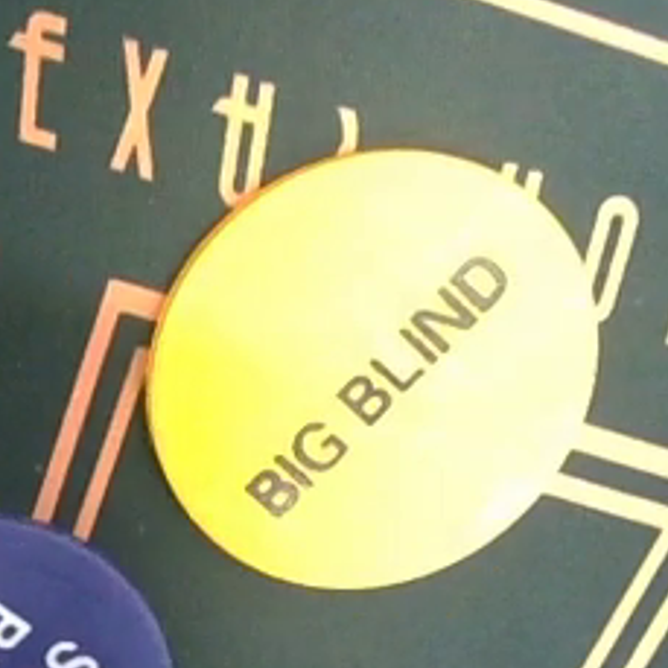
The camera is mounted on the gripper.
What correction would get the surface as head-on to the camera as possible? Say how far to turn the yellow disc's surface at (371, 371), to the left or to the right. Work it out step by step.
Normal (right, down, forward): x=0.25, y=0.19, z=-0.95
Result: Turn it left by 16 deg

